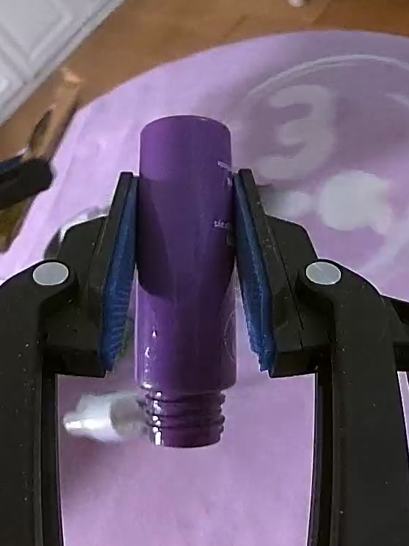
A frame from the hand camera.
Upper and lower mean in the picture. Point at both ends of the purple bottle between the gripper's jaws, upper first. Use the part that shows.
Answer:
<186, 115> and <184, 448>
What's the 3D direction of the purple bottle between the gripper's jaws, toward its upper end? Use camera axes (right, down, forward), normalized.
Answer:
(-0.01, -1.00, 0.06)
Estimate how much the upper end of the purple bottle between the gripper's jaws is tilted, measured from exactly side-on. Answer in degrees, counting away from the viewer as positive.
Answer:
2
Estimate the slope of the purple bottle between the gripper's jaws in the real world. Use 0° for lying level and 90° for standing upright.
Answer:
20 degrees.
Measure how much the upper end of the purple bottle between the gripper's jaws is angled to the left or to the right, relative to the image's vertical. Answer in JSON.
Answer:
{"direction": "none", "degrees": 0}
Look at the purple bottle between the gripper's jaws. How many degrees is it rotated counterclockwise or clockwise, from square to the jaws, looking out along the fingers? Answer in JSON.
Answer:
{"direction": "CW", "degrees": 1}
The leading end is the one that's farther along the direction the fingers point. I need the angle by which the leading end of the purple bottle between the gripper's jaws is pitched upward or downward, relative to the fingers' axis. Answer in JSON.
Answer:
{"direction": "up", "degrees": 47}
